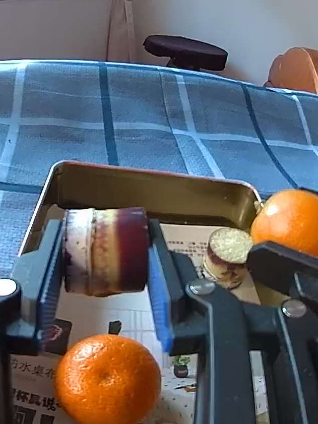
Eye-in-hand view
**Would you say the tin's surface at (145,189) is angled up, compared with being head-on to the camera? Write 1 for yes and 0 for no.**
0

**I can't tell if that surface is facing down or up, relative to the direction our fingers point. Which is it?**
Down.

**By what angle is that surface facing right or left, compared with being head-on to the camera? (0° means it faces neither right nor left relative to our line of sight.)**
Right by 2°.

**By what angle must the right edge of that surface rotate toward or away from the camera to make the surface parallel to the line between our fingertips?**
Turn it away from the camera by 5°.

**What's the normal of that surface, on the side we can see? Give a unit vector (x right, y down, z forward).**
(0.06, 0.69, -0.72)

